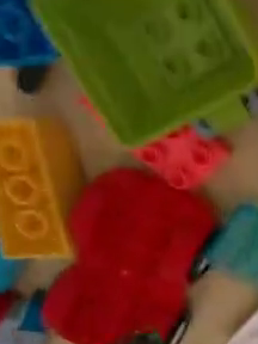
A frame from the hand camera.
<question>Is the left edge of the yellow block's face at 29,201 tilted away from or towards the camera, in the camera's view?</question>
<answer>Away.</answer>
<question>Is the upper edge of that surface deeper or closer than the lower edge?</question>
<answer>Closer.</answer>
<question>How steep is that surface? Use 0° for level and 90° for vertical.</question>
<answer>1 degree.</answer>
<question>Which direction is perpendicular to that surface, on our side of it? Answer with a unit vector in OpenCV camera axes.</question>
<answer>[-0.51, 0.20, -0.84]</answer>
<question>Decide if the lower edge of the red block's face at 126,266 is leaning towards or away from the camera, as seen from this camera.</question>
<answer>Away.</answer>
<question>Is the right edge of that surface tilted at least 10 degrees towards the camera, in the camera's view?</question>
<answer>Yes.</answer>
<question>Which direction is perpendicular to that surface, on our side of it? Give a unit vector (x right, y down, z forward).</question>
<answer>[-0.53, 0.16, -0.83]</answer>
